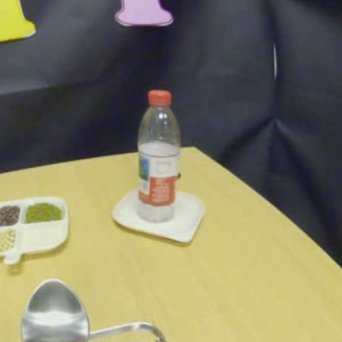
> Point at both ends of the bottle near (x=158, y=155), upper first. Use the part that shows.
(x=158, y=89) and (x=155, y=222)
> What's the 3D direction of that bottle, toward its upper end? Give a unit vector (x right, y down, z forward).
[0.06, -0.97, -0.25]
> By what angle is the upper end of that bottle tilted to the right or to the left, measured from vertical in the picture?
to the right by 1 deg
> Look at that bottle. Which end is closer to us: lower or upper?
the upper end
